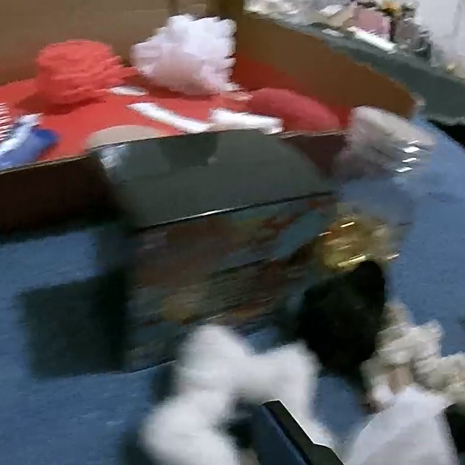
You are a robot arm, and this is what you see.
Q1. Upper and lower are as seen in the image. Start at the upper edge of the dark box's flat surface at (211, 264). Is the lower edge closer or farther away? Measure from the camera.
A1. farther away

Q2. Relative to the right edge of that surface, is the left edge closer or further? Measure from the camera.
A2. closer

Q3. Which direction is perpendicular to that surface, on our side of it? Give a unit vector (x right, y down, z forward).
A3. (0.52, 0.61, -0.60)

